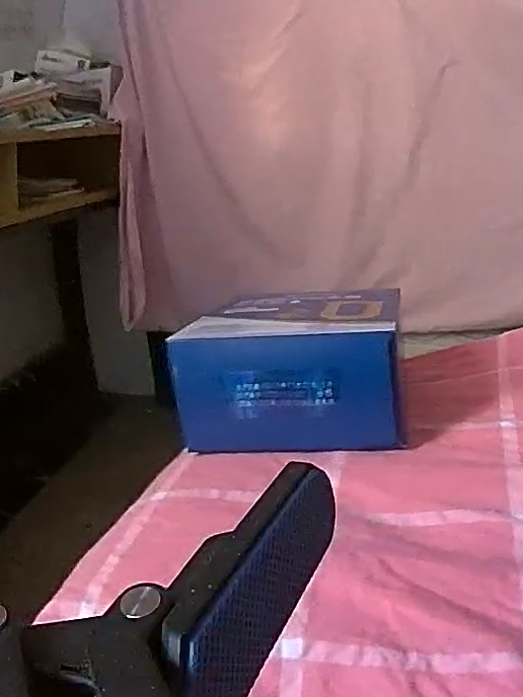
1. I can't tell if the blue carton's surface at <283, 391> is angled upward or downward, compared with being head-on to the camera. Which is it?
down
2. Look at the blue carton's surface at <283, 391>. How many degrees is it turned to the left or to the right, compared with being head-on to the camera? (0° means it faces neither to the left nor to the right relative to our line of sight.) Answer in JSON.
{"direction": "left", "degrees": 11}
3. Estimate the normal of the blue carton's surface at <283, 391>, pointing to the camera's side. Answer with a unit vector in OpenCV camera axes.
[-0.23, 0.24, -0.94]
